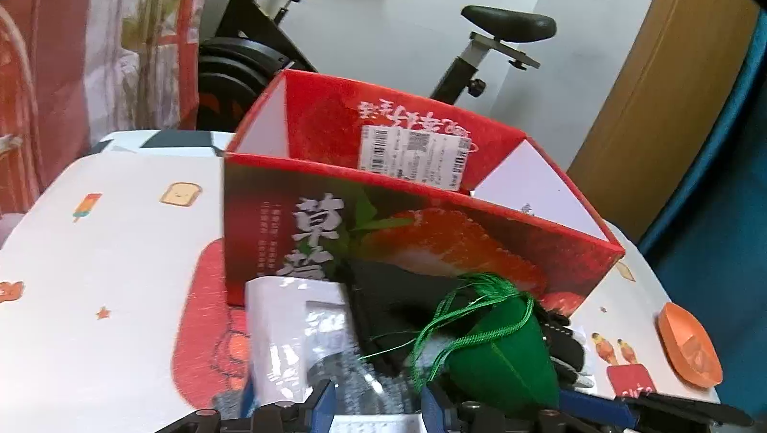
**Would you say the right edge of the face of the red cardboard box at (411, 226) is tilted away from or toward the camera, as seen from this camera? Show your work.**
Normal (right, down, forward): (0.08, 0.57, -0.82)
Result: Away from the camera

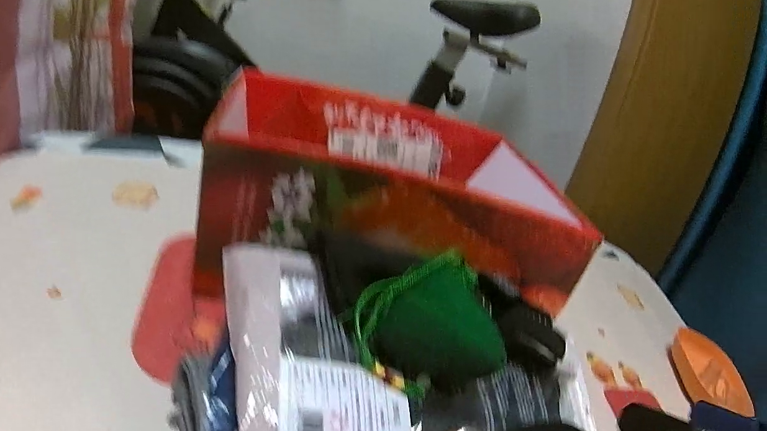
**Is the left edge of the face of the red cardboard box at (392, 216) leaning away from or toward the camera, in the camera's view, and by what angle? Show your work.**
Normal (right, down, forward): (0.14, 0.46, -0.88)
Result: Toward the camera by 10°

